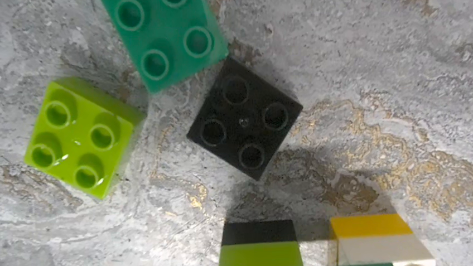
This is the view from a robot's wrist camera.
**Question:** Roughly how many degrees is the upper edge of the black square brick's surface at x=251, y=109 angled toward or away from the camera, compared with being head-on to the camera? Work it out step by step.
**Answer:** Normal (right, down, forward): x=-0.08, y=0.24, z=-0.97
Result: Toward by 10°.

